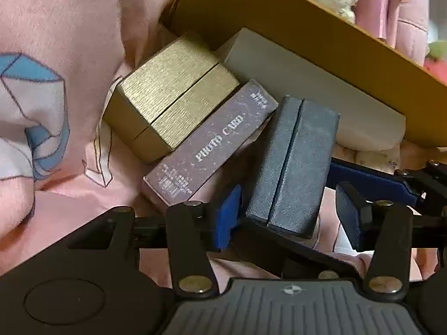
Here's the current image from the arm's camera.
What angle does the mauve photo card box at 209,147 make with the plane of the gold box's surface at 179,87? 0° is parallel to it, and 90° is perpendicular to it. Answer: 8 degrees
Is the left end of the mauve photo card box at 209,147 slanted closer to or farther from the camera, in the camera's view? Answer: Closer
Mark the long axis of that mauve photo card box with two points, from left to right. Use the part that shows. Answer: 153,203 and 267,91
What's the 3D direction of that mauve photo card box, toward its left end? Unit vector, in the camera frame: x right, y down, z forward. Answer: (-0.66, 0.69, -0.29)
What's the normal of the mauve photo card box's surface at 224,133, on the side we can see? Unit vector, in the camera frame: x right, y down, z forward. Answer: (0.30, -0.16, -0.94)
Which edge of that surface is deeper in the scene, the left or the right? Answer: Right
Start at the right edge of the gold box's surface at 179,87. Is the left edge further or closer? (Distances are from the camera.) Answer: Closer
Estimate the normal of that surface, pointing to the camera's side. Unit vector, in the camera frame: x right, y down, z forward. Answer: (0.44, -0.14, -0.88)
